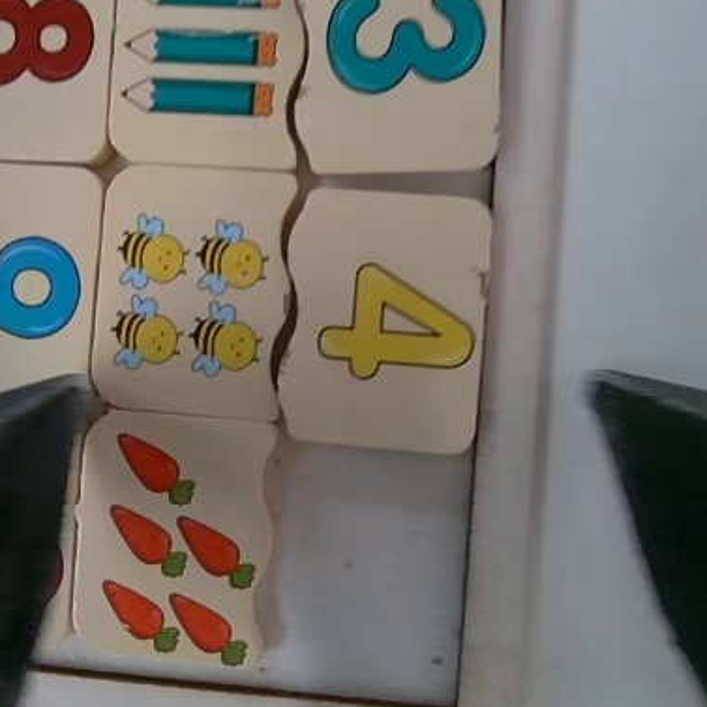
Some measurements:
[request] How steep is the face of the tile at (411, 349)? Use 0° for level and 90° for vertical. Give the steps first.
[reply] Normal (right, down, forward): [0.00, 0.07, -1.00]
Up: [0.05, 0.05, -1.00]
Result: 3 deg
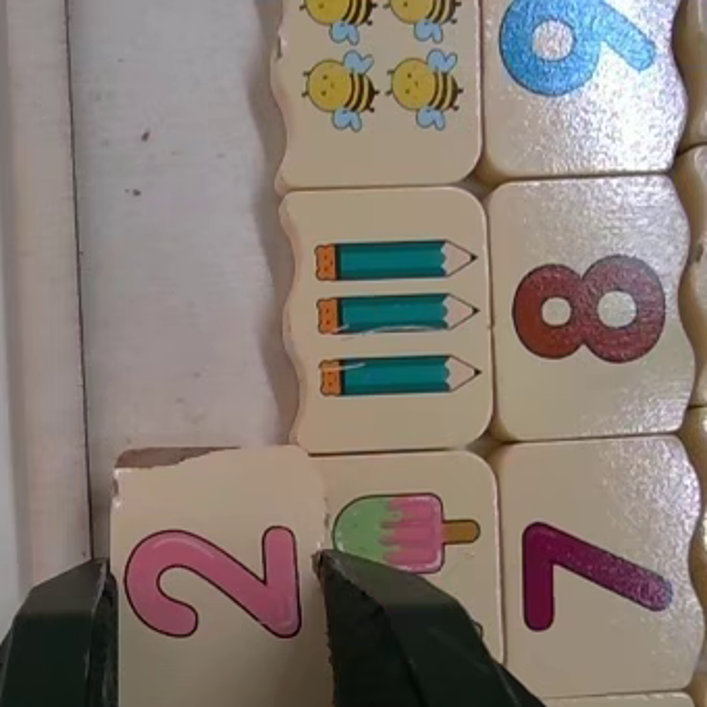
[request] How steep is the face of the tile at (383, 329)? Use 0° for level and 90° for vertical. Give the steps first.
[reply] Normal (right, down, forward): [0.25, -0.14, -0.96]
Up: [0.22, -0.14, -0.97]
Result: 2 deg
